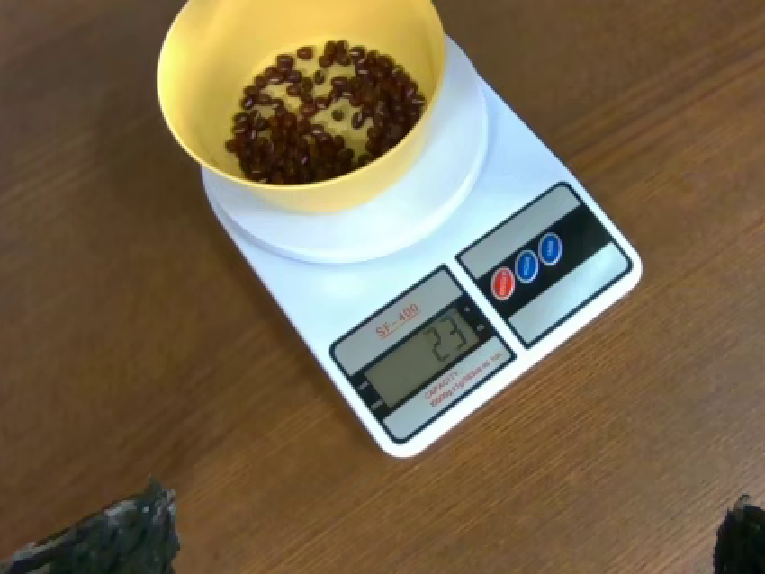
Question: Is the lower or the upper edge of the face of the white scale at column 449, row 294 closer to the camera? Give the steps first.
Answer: Normal (right, down, forward): x=-0.09, y=-0.27, z=-0.96
Result: Lower

